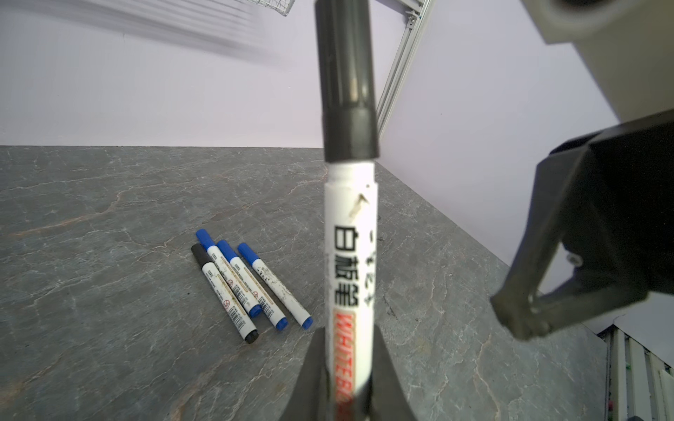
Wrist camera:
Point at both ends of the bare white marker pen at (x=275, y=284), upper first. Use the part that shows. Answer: (x=240, y=243) and (x=310, y=326)
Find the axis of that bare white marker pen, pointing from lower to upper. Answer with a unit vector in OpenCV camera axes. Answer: [-0.72, -0.55, 0.42]
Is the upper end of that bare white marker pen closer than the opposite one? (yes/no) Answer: no
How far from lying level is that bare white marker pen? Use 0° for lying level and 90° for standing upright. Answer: 0 degrees
